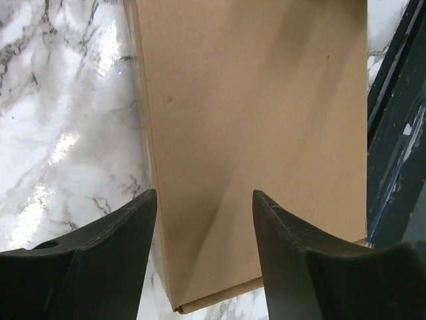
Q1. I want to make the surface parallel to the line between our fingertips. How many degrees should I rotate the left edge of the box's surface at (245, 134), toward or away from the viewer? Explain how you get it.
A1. Normal (right, down, forward): (0.36, 0.13, -0.93)
Line between the fingertips: (1.00, 0.00, -0.01)
Result: turn it away from the viewer by 22 deg

